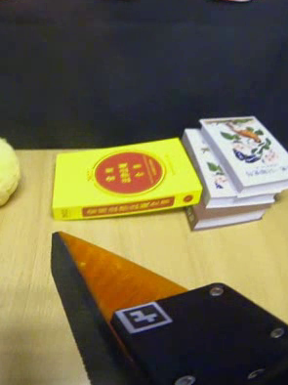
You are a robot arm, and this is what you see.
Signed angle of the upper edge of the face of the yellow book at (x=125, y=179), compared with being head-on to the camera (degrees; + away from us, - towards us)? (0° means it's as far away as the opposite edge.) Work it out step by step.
Normal (right, down, forward): [0.04, -0.70, -0.71]
Result: 47
